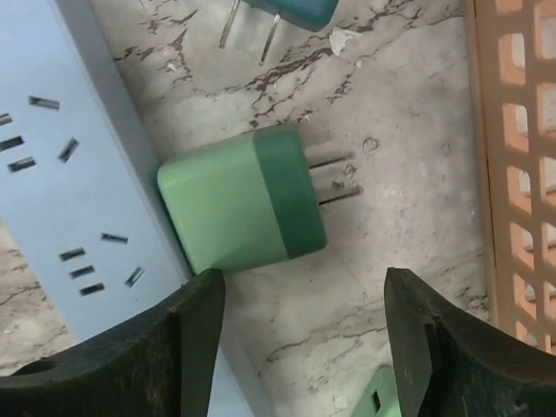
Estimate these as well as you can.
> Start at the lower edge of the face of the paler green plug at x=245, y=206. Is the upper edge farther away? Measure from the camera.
no
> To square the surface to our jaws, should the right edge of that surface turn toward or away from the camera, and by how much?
turn it toward the camera by 5 degrees
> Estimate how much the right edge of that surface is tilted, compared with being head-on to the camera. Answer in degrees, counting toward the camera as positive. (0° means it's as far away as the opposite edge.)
4
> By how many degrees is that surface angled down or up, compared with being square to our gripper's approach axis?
up by 33 degrees
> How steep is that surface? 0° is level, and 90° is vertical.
2 degrees
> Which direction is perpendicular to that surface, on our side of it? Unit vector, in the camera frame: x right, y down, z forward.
[-0.01, 0.27, -0.96]
